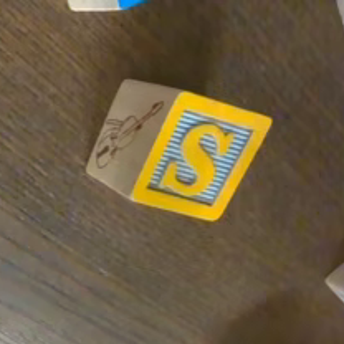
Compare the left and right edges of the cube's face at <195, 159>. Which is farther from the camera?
Right
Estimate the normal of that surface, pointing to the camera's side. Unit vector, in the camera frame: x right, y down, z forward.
(0.50, 0.29, -0.82)
